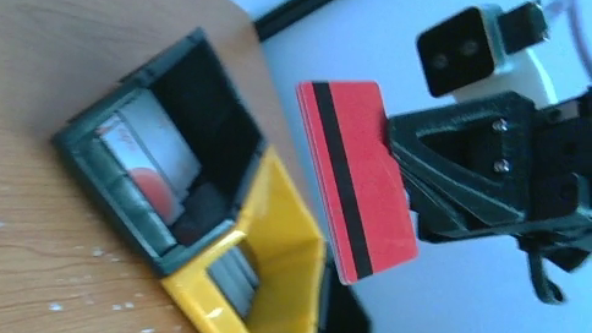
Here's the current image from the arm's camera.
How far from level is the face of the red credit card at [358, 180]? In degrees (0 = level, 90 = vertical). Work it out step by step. Normal (right, down, forward): (0.65, -0.25, -0.72)
Up: (0.88, -0.37, -0.30)
Result: 28 deg.
